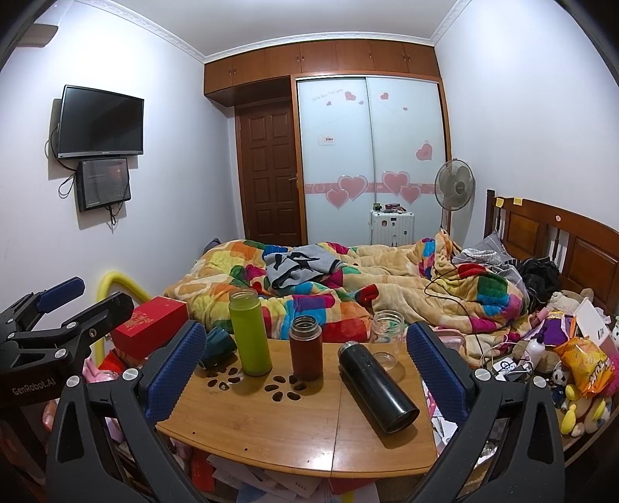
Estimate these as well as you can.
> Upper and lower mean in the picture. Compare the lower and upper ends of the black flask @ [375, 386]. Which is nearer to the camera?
lower
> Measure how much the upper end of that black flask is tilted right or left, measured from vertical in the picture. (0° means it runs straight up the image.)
left by 35 degrees
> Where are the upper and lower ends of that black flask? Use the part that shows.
[345, 342] and [405, 428]
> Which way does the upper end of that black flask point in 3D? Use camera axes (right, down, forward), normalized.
(-0.28, -0.27, 0.92)
